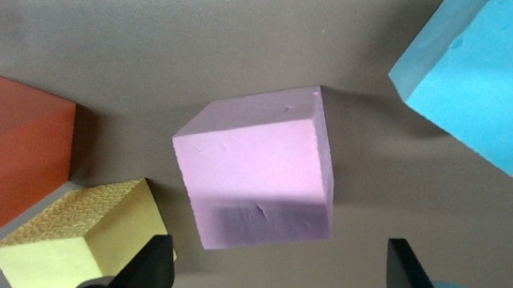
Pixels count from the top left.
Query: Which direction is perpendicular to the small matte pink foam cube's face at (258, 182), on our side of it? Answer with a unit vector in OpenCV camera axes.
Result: [-0.22, 0.38, -0.90]
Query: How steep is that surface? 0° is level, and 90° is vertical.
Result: 1 degree
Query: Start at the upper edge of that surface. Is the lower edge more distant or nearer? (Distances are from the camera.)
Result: More distant
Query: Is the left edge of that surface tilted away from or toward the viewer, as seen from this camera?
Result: Away
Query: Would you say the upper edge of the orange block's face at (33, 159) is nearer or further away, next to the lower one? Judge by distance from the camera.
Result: Nearer
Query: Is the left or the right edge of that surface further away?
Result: Right
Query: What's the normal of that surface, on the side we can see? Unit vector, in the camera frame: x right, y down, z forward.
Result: [0.93, 0.34, -0.09]
